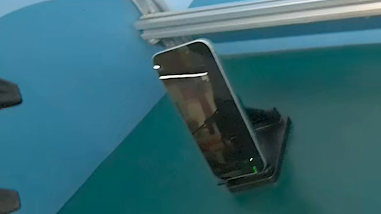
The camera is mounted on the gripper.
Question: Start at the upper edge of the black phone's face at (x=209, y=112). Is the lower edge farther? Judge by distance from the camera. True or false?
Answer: True.

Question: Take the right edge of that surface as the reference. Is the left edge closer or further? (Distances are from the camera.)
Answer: Further.

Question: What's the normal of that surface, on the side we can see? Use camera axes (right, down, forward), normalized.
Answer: [-0.38, 0.35, -0.86]

